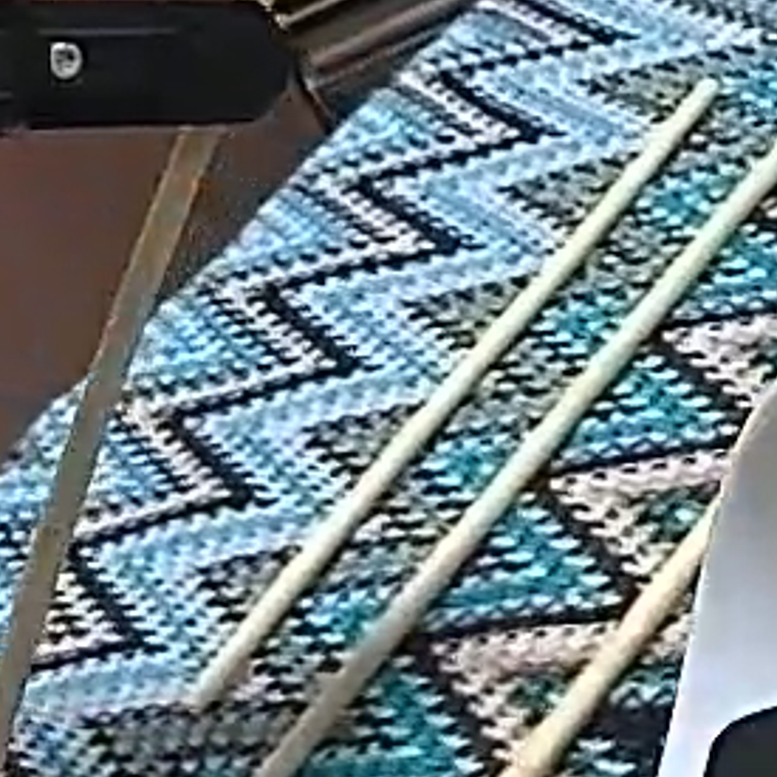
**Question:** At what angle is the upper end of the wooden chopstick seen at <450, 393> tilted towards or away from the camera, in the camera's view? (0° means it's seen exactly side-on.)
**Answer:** 20° away

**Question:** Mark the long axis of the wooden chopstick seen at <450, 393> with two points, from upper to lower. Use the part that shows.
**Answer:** <718, 85> and <191, 705>

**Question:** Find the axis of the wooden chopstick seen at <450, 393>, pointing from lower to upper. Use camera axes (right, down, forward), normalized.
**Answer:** [0.63, -0.71, 0.30]

